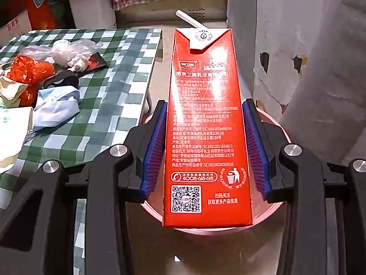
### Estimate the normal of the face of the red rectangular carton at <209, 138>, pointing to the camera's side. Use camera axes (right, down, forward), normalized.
x=-0.03, y=-0.37, z=-0.93

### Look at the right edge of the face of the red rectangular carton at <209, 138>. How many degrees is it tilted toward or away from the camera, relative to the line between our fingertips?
2 degrees away

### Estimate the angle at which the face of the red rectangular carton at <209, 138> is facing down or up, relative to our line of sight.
22 degrees up

